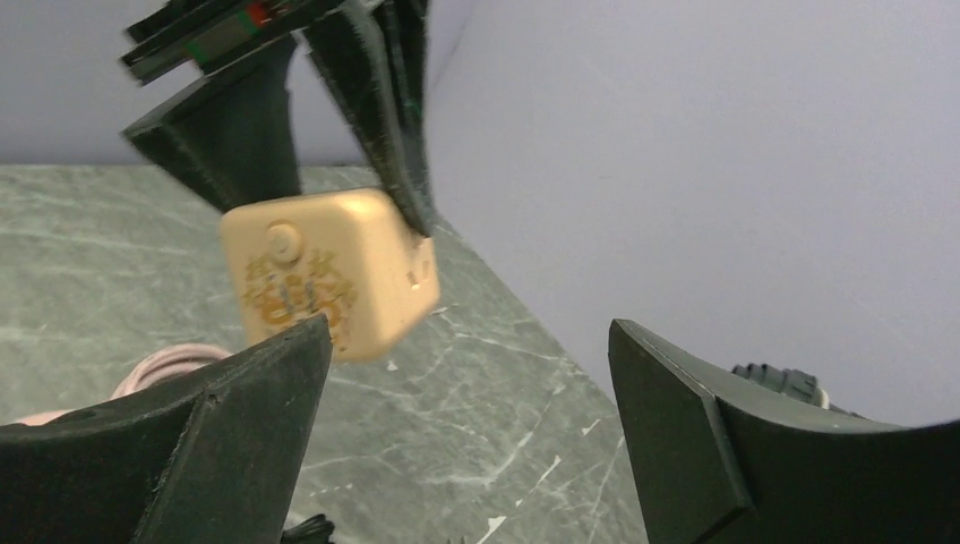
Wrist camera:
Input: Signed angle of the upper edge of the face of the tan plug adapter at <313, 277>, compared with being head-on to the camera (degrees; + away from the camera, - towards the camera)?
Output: -15
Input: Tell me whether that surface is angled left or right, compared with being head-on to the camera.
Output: left
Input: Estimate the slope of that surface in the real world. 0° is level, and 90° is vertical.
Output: 76°
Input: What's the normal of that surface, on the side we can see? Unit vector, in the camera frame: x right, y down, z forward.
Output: (-0.19, 0.22, -0.96)
